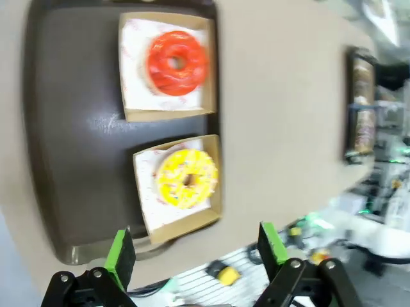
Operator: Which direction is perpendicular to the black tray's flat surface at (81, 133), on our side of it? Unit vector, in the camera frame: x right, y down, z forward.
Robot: [0.51, 0.16, -0.84]
